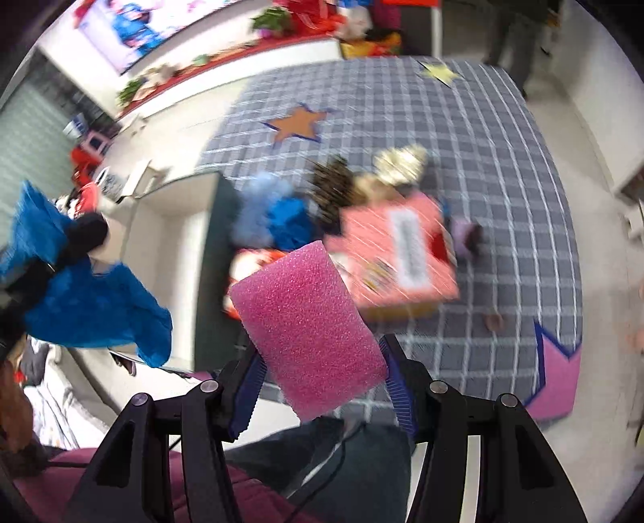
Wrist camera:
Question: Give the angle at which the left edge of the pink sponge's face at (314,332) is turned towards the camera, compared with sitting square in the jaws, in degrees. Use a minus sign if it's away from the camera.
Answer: -2

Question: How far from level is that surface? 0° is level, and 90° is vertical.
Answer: 16 degrees

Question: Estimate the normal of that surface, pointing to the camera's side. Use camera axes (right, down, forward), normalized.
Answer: (-0.05, -0.10, -0.99)

